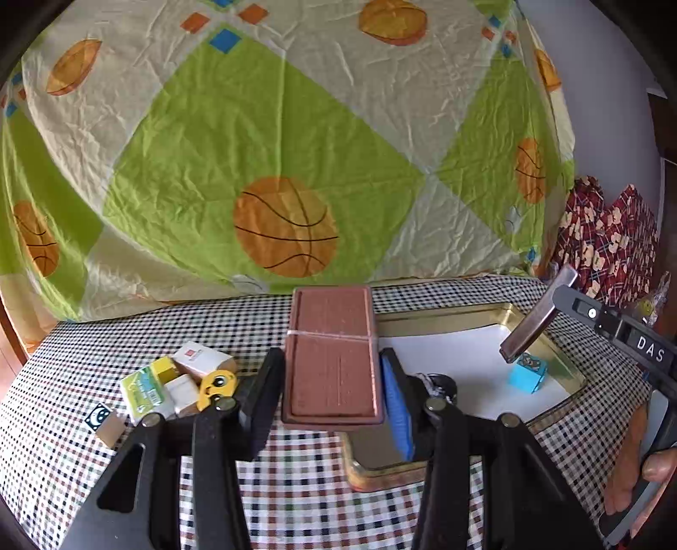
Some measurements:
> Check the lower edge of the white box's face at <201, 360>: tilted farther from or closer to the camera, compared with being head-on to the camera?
closer
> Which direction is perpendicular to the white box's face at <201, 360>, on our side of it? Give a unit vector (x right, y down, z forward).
(0.00, -0.91, -0.42)
